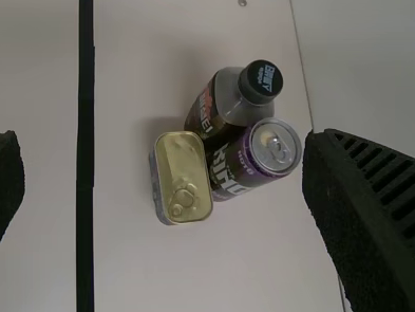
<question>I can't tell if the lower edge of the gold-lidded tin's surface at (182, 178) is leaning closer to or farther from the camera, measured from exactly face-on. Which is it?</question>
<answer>Closer to the camera</answer>
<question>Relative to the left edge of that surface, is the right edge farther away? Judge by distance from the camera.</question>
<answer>Yes</answer>
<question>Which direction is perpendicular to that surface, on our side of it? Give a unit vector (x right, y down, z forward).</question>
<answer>[0.27, -0.21, -0.94]</answer>
